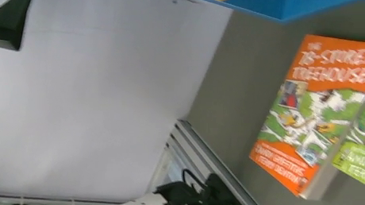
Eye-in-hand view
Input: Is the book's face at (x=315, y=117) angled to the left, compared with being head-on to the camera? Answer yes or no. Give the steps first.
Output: Normal (right, down, forward): [-0.86, -0.20, -0.47]
Result: Yes.
